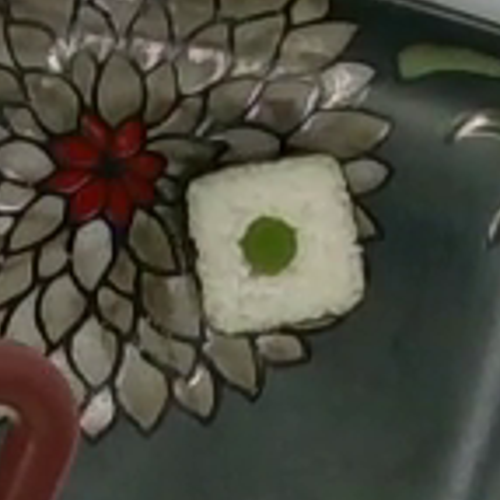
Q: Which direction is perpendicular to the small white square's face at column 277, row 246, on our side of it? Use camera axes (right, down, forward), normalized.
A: (0.13, 0.08, -0.99)
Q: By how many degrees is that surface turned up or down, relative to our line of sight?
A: 5° down.
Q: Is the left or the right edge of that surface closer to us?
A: Left.
